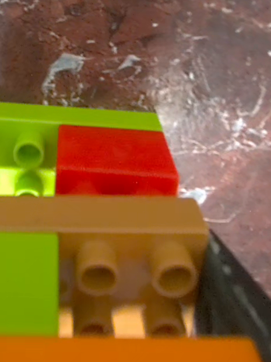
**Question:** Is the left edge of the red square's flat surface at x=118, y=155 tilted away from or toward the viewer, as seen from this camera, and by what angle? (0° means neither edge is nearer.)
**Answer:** Toward the viewer by 13°.

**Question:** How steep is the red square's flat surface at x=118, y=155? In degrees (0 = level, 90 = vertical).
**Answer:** 83°.

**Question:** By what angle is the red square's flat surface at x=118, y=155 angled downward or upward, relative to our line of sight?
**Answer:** Upward by 47°.

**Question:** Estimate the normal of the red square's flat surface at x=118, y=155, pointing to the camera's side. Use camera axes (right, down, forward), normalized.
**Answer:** [0.18, -0.68, -0.71]

